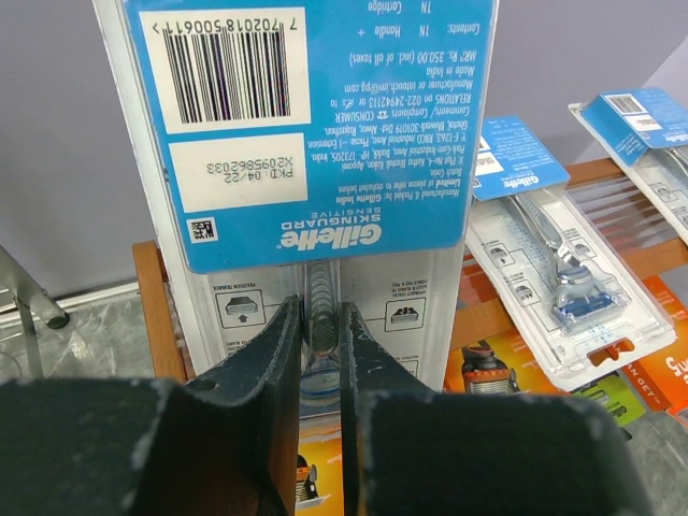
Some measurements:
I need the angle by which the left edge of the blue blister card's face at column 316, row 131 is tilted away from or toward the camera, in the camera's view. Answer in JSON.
{"direction": "toward", "degrees": 4}
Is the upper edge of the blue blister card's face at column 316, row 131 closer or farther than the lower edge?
Closer.
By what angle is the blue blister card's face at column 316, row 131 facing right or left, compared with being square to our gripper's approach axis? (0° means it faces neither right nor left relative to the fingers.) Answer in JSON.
{"direction": "right", "degrees": 8}
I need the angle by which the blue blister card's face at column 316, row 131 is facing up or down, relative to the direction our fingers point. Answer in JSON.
{"direction": "up", "degrees": 18}
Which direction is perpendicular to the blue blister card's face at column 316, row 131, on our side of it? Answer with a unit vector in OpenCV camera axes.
x=0.12, y=0.52, z=-0.85
